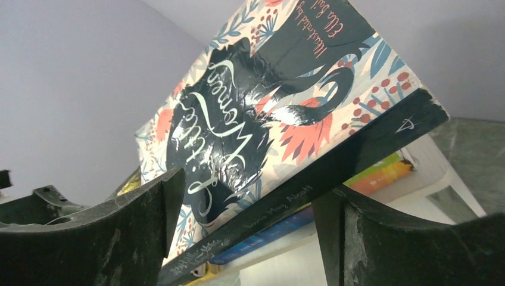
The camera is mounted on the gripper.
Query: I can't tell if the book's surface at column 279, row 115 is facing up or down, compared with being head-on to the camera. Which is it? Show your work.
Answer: Normal (right, down, forward): (-0.72, -0.24, -0.64)
Result: up
